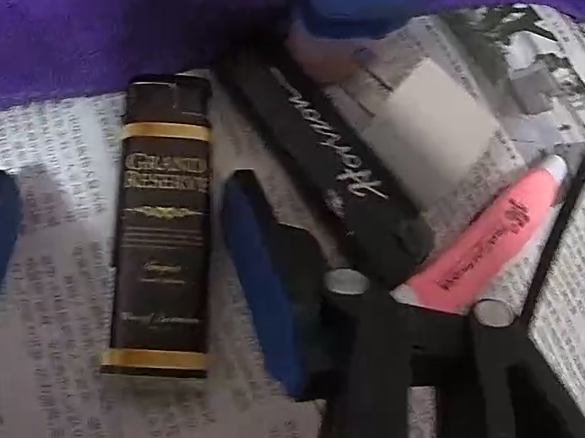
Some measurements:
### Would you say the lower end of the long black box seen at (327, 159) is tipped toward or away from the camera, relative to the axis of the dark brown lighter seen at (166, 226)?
away

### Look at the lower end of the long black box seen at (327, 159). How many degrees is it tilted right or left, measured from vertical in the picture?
36 degrees right

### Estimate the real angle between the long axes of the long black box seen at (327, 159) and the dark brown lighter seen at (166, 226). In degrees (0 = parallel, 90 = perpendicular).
30 degrees

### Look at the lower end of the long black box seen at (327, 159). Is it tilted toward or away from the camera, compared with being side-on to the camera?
toward

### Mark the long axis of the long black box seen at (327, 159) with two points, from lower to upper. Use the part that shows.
(410, 276) and (239, 44)

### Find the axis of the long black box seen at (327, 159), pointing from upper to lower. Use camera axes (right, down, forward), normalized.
(0.56, 0.81, -0.16)

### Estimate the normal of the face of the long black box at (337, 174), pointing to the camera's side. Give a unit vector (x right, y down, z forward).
(0.18, -0.30, -0.94)

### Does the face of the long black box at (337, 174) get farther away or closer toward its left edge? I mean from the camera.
closer

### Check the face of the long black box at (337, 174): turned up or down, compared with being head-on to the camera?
up

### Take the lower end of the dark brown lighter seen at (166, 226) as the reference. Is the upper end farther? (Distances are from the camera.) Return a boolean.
true

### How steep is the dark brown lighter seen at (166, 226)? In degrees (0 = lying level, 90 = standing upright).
2 degrees

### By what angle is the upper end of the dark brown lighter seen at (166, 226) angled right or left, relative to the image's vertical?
2 degrees right

